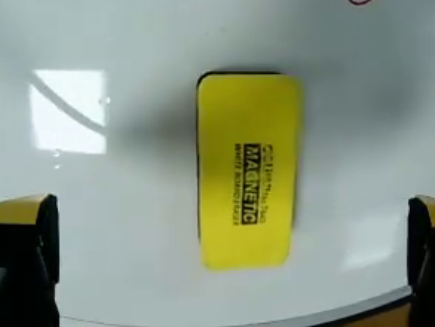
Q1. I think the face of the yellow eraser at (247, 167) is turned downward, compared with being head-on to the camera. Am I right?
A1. yes

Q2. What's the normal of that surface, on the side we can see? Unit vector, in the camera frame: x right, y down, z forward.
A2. (0.06, 0.33, -0.94)

